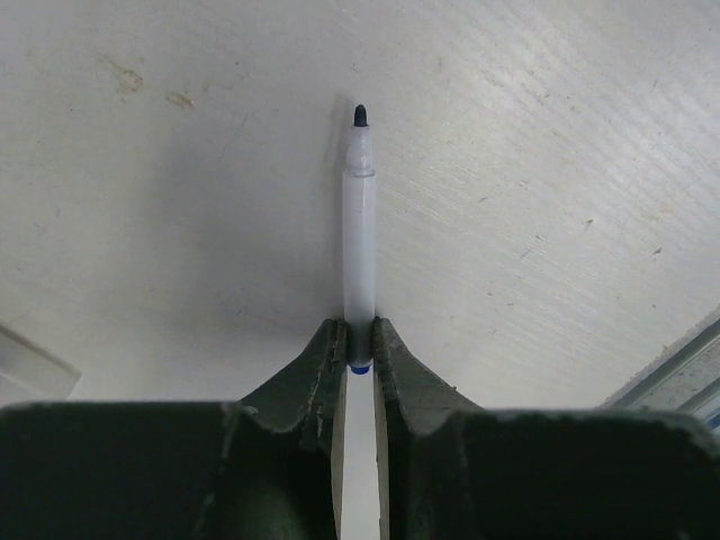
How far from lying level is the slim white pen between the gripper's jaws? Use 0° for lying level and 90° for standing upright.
1 degree
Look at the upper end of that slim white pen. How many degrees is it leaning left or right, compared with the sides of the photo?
0 degrees
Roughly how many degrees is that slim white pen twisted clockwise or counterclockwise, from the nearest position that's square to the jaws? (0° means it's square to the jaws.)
0 degrees
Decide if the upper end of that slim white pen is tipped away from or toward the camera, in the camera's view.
toward the camera
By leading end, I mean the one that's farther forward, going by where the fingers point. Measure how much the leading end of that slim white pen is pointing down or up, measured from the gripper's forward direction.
71 degrees up
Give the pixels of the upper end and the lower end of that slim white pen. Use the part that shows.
x=359, y=105 and x=359, y=374
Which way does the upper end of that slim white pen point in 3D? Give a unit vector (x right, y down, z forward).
x=0.00, y=-0.86, z=-0.51
